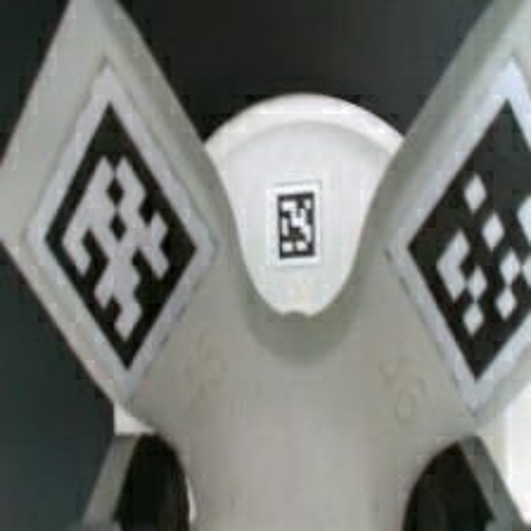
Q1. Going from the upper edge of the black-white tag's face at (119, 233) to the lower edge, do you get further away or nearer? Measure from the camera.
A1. Further away

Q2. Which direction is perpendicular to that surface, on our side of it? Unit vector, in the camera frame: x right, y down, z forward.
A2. x=0.01, y=0.33, z=-0.94

